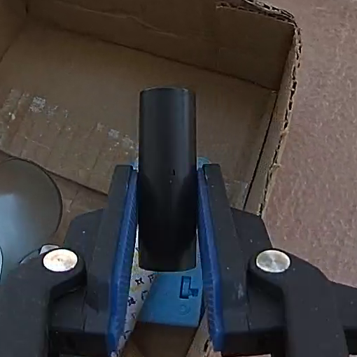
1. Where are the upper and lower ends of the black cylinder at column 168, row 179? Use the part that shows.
column 169, row 87 and column 167, row 272
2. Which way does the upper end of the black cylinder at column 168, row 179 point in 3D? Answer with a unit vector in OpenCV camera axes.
[0.01, -1.00, -0.02]
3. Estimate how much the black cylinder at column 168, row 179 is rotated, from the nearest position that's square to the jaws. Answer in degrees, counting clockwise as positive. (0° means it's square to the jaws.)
1
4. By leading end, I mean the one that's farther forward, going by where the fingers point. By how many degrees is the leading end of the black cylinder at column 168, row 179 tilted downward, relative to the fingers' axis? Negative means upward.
-62
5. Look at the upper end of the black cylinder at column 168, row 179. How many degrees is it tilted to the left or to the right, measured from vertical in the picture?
1 degree to the right
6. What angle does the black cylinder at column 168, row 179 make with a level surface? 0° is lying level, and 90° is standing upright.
15 degrees
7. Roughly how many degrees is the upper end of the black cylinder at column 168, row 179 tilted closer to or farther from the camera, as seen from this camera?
2 degrees closer to the camera
